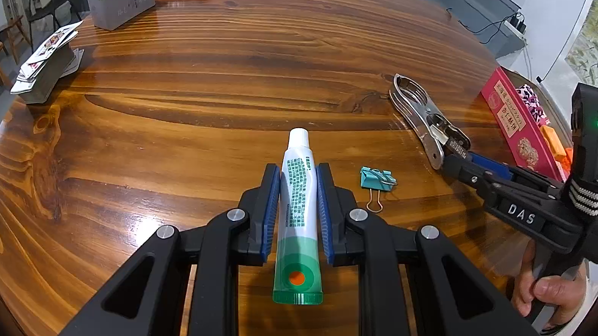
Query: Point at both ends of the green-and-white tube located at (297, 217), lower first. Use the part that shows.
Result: (297, 304) and (297, 128)
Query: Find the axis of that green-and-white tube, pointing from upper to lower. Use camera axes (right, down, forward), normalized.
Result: (0.00, 0.80, -0.60)
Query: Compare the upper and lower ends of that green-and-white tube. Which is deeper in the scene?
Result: The upper end
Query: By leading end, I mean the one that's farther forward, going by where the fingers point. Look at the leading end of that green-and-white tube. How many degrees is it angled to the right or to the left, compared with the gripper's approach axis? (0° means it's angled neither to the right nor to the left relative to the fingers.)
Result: 0°
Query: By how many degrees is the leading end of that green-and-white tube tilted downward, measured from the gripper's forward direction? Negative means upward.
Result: -23
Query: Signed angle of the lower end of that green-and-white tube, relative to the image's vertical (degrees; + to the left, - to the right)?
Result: 0
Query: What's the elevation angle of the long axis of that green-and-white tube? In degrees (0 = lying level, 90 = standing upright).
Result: 8°
